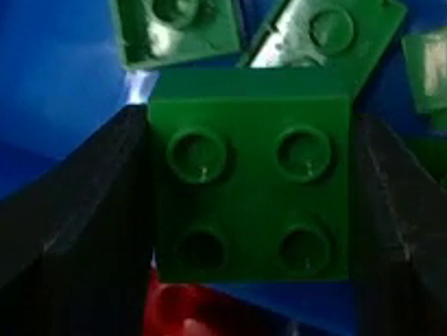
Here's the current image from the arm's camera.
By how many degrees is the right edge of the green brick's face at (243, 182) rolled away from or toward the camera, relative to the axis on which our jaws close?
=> 1 deg toward the camera
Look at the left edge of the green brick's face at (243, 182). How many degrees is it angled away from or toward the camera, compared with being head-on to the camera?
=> 4 deg away from the camera
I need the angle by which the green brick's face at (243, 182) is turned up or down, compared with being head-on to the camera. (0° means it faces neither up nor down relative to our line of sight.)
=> 18 deg down
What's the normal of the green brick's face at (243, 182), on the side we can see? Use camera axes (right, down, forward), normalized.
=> [-0.09, 0.29, -0.95]
